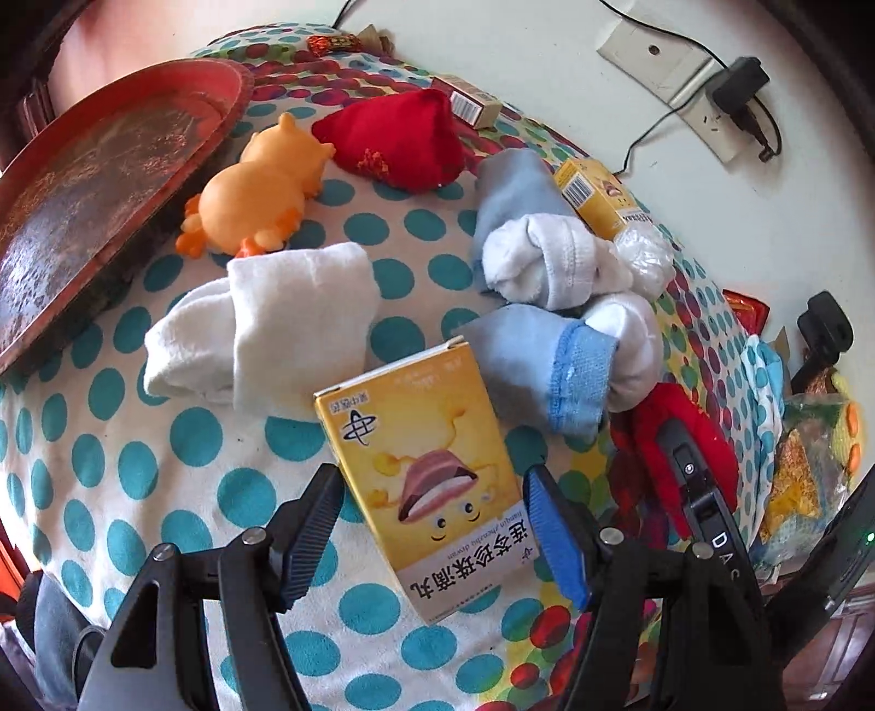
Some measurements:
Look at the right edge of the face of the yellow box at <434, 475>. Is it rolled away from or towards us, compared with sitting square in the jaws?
away

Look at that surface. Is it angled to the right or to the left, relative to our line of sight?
right

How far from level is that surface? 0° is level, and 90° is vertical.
12 degrees

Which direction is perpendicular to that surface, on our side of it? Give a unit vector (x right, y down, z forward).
[0.35, -0.16, -0.92]

